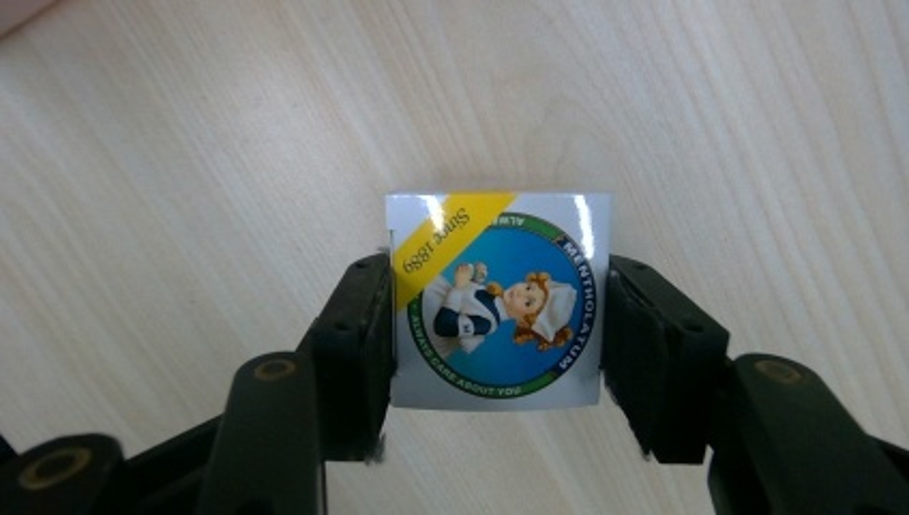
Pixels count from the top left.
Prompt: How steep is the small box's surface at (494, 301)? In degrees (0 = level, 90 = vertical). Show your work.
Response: Normal (right, down, forward): x=-0.03, y=0.09, z=-1.00
Up: x=0.01, y=0.22, z=-0.98
Result: 8 deg

